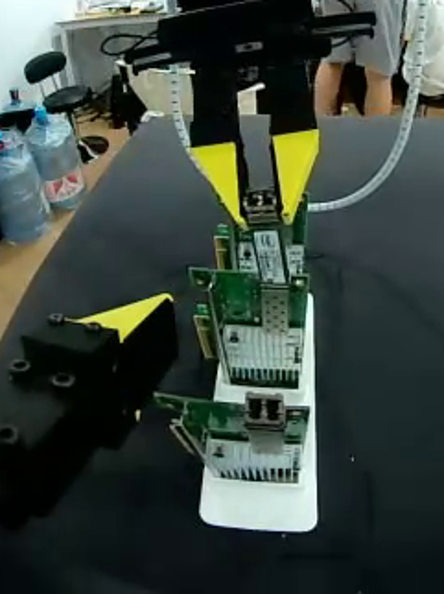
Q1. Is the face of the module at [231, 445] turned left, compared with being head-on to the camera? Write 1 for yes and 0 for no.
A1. 1

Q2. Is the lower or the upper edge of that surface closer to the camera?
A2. the upper edge

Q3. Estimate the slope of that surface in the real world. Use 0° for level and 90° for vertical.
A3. 84°

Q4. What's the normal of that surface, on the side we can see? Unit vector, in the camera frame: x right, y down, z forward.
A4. [-0.16, 0.70, -0.70]

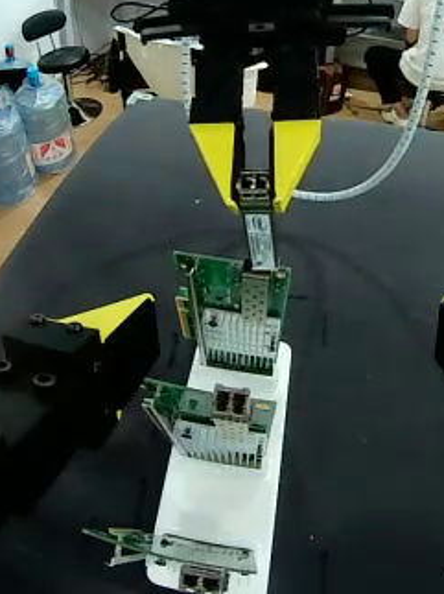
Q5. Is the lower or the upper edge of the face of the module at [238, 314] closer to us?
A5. the upper edge

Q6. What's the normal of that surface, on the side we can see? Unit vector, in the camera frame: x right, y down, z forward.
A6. [-0.23, 0.77, -0.59]

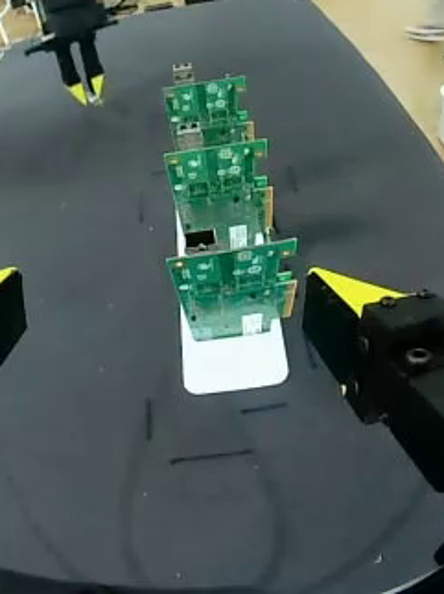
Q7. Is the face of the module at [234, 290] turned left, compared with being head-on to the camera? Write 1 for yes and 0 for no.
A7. 0

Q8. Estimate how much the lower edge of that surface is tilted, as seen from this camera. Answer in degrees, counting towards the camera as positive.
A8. -62

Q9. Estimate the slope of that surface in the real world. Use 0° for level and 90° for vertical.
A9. 90°

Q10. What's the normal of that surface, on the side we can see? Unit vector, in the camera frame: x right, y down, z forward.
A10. [0.11, 0.89, -0.45]

